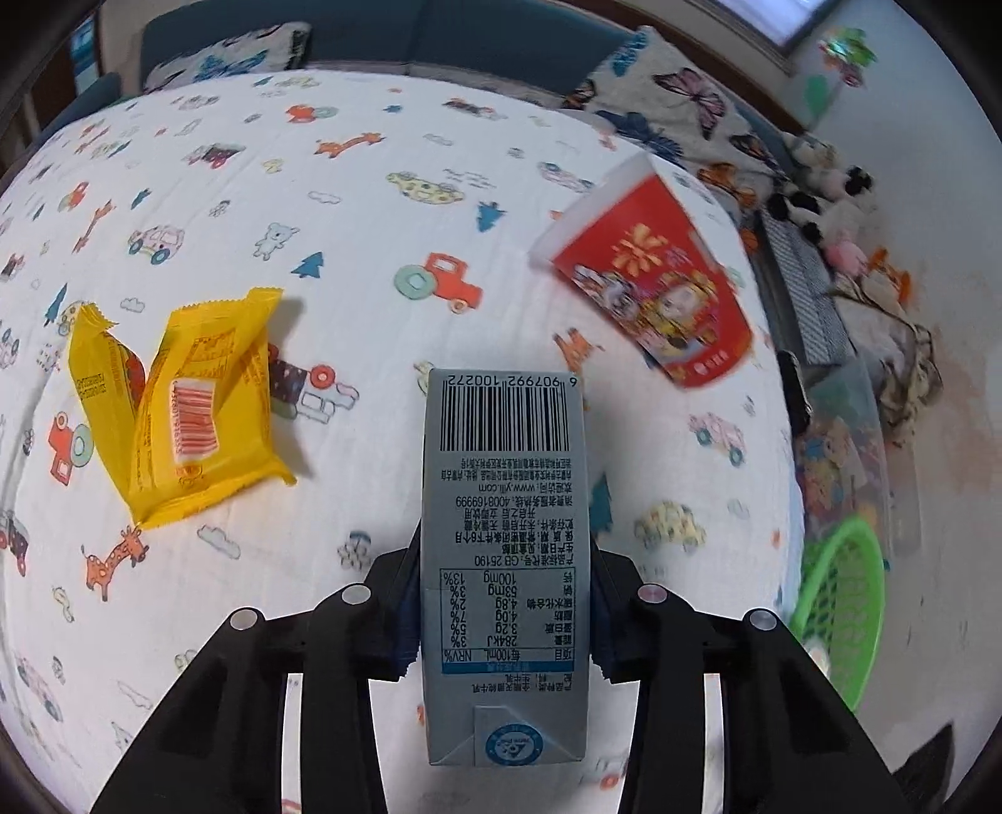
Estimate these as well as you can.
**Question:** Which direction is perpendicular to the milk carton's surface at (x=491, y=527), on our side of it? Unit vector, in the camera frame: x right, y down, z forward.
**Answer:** x=0.08, y=-0.32, z=-0.94

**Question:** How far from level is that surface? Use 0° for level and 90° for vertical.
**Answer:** 12°

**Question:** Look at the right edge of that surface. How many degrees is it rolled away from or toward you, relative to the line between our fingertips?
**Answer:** away by 4°

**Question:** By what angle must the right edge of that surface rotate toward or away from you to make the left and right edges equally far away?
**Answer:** turn it toward me by 3°

